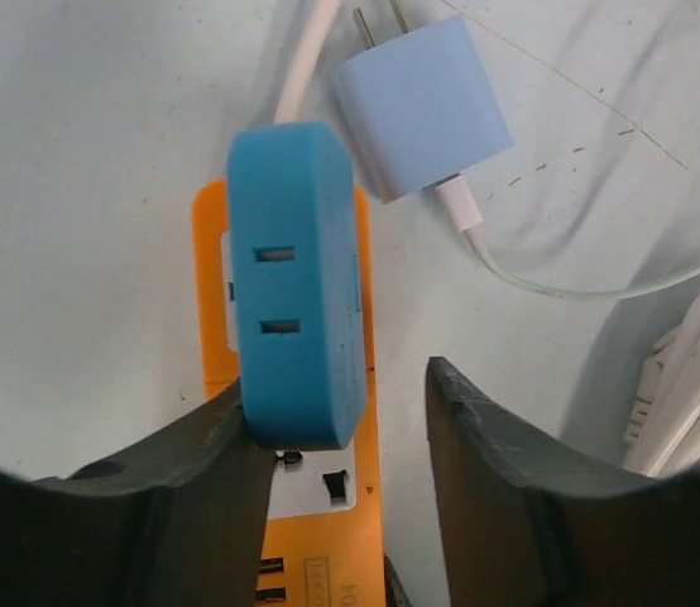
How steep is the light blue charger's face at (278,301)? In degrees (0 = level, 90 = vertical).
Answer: 7 deg
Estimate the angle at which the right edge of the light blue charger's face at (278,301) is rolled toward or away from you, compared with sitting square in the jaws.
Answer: away by 1 deg
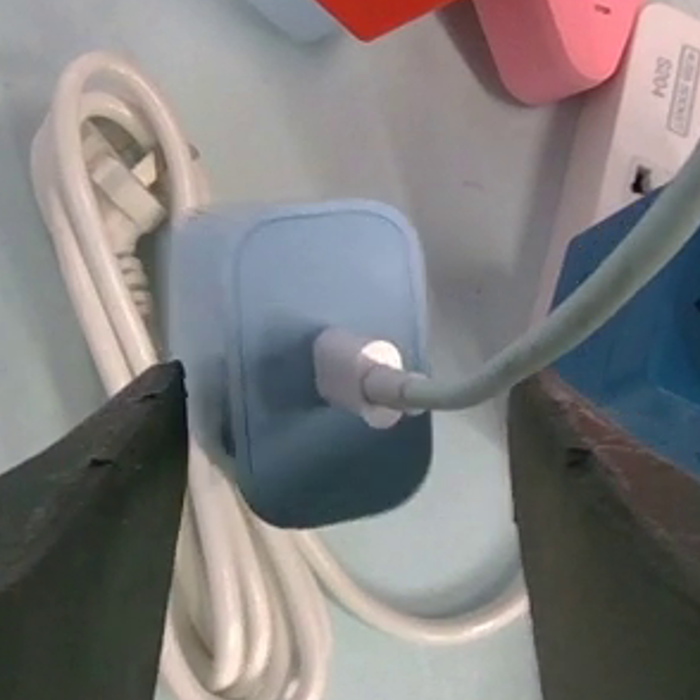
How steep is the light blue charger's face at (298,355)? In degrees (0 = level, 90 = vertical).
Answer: 19 deg
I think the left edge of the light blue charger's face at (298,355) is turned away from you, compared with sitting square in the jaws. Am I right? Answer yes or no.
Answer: no
